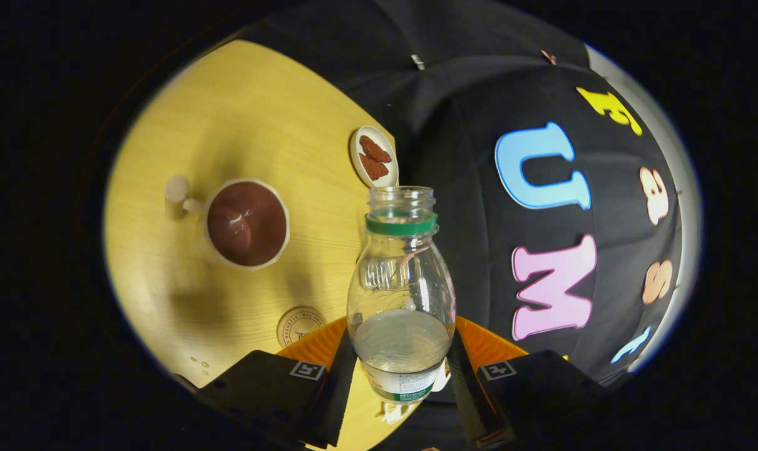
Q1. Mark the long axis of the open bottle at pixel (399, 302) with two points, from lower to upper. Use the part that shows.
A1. (396, 413) and (403, 186)

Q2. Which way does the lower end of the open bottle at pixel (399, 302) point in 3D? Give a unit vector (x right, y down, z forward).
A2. [-0.03, 1.00, 0.00]

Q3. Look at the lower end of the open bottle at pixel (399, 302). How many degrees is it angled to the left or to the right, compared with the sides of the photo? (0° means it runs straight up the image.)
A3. to the left by 2°

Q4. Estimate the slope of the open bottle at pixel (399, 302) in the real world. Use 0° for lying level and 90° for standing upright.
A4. 12°

